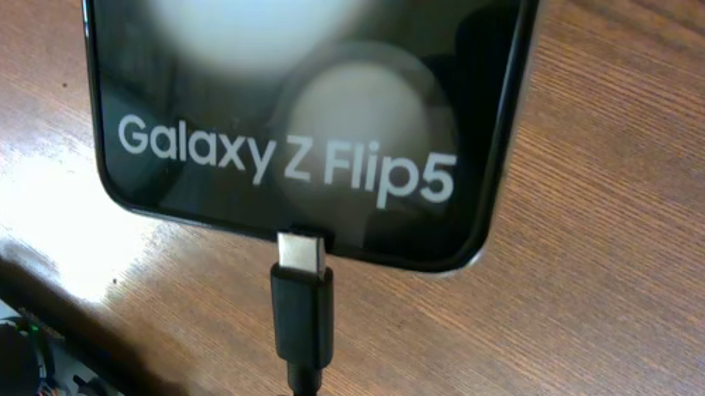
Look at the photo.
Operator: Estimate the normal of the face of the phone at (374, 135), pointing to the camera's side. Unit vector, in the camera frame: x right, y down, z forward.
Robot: [-0.18, 0.24, -0.95]
